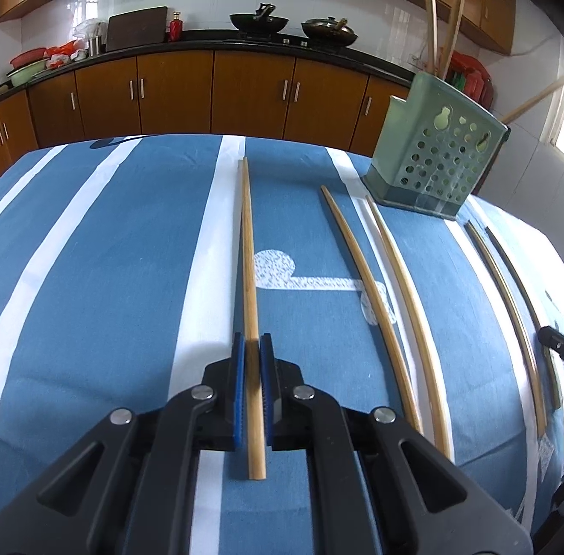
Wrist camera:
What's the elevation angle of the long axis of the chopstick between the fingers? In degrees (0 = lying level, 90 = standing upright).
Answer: 1°
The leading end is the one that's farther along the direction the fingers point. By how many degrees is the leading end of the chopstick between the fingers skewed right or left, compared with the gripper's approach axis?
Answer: left by 2°
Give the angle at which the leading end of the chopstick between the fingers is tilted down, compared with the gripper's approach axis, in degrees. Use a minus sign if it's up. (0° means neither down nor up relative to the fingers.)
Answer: -35
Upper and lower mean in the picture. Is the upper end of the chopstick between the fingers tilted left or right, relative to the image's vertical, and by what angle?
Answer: left by 2°
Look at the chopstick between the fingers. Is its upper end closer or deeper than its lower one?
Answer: deeper
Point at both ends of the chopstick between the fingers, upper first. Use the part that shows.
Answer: (244, 157) and (257, 479)
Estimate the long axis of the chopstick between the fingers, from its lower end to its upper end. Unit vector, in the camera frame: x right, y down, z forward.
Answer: [-0.11, -0.77, 0.63]
